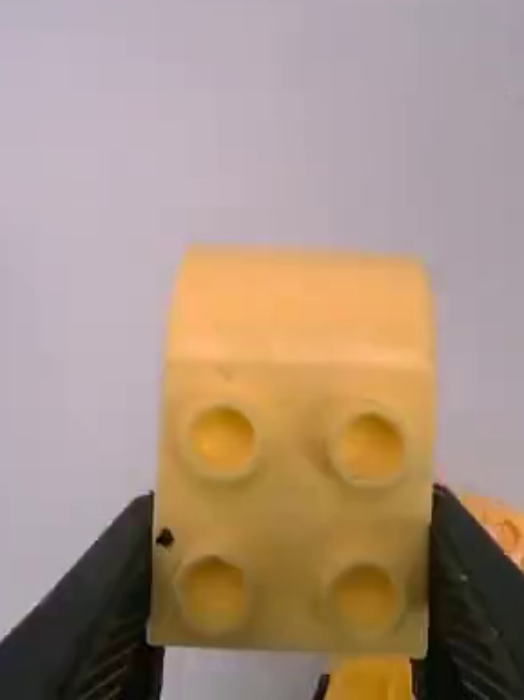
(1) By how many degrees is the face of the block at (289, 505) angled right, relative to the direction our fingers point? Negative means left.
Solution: -3
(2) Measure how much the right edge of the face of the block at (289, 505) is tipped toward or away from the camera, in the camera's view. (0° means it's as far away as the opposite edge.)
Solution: 3 degrees toward
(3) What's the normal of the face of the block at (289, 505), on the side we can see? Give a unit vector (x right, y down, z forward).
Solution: x=-0.09, y=0.04, z=-1.00
